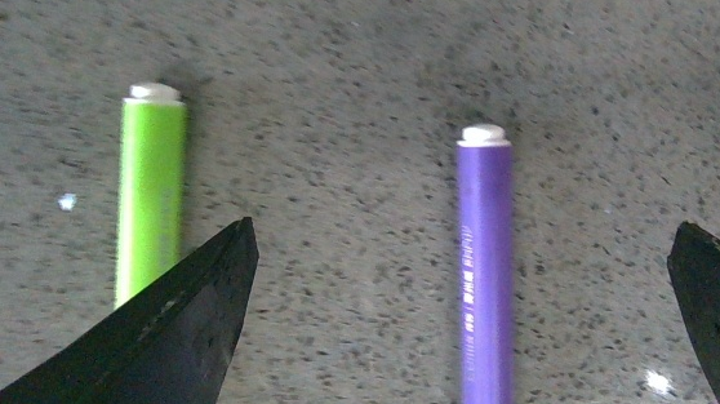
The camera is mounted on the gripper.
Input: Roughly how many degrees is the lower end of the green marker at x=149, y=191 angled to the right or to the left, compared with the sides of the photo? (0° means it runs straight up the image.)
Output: 1° left
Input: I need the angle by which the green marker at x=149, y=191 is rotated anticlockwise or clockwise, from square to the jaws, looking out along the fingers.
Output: 1° clockwise
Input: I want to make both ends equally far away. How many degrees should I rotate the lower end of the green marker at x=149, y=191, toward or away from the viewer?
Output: turn it 8° toward the viewer
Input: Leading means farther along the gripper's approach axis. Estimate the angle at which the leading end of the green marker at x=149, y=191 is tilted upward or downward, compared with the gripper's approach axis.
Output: 61° up
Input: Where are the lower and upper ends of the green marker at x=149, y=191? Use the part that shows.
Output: x=147, y=304 and x=152, y=82
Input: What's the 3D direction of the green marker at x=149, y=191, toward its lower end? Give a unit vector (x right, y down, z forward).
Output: x=-0.03, y=0.99, z=0.15
